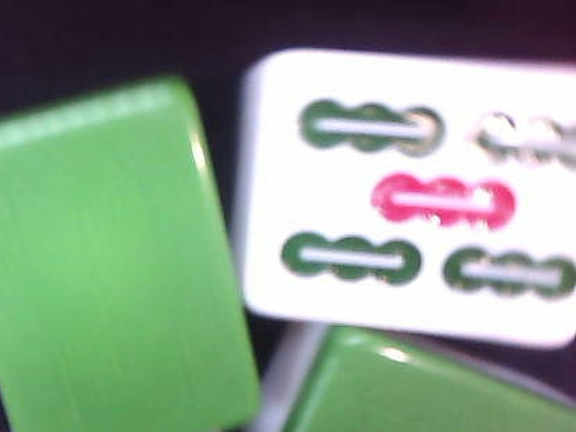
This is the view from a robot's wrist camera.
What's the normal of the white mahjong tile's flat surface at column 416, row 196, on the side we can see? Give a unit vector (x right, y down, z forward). x=0.23, y=0.10, z=-0.97
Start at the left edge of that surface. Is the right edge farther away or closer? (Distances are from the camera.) farther away
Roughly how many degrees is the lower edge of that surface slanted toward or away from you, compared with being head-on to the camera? 5 degrees away
